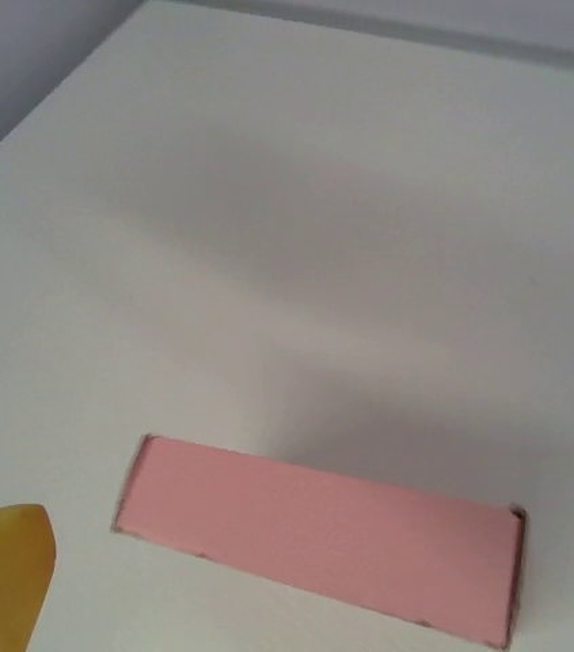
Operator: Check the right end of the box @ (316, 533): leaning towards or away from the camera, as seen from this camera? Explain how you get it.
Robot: Ends: right (517, 593); left (128, 475)
Axis, left to right (right, down, forward): (0.88, 0.12, -0.46)
Result: towards the camera
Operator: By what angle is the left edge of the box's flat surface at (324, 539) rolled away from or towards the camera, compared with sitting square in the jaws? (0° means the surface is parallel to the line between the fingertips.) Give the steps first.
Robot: Normal (right, down, forward): (-0.36, -0.47, -0.81)
Line between the fingertips: (1.00, -0.01, -0.06)
Result: away from the camera by 18 degrees
